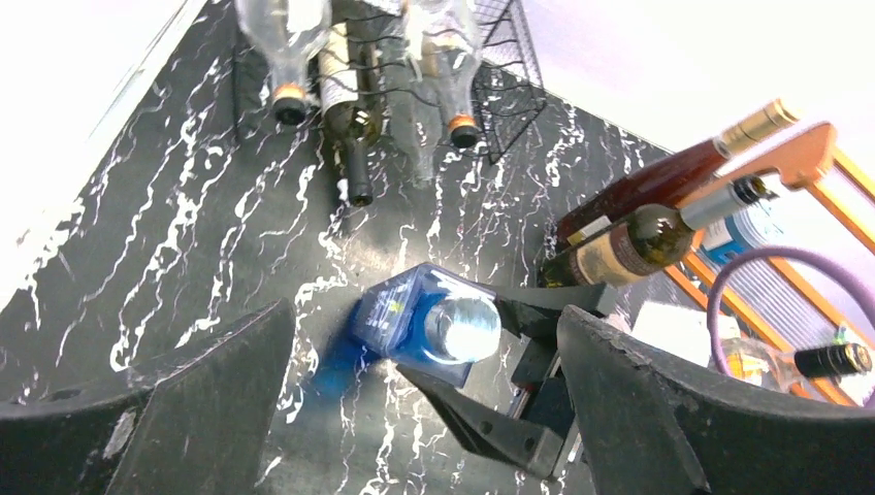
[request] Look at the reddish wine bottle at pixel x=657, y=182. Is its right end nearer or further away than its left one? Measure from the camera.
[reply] Nearer
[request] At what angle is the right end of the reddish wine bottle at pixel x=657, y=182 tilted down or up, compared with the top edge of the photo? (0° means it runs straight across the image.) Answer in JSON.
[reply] {"direction": "up", "degrees": 27}
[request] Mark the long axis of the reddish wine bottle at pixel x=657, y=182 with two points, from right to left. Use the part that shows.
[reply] x=794, y=113 and x=550, y=237
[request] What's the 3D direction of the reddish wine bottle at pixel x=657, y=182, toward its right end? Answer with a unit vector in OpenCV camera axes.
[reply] x=0.50, y=-0.34, z=-0.80
